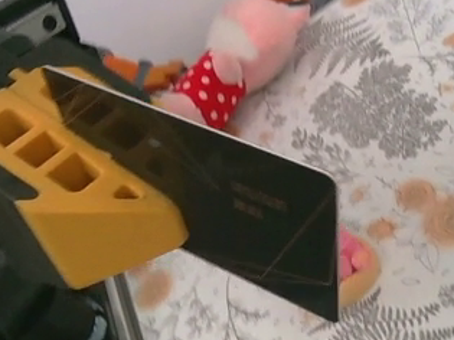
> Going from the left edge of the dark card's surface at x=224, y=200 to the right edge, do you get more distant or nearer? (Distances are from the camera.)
Nearer.
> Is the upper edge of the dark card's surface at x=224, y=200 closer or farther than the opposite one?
Closer.
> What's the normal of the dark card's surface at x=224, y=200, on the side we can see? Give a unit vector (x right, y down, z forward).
[-0.60, 0.56, -0.57]
